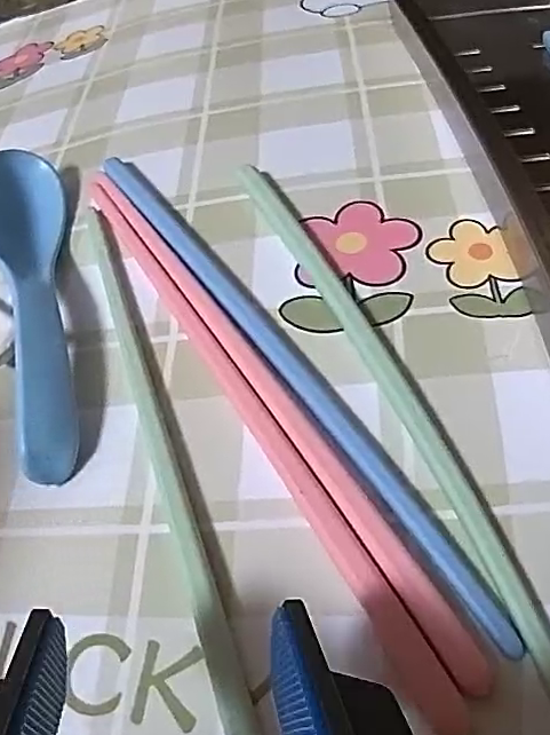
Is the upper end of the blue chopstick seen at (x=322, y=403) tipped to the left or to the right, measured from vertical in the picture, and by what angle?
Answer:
Left by 39 deg.
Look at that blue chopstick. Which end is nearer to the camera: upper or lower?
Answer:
Lower.
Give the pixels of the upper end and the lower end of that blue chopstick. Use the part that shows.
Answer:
(x=107, y=161) and (x=518, y=660)
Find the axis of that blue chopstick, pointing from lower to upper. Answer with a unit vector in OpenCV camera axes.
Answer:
[-0.51, -0.62, 0.60]
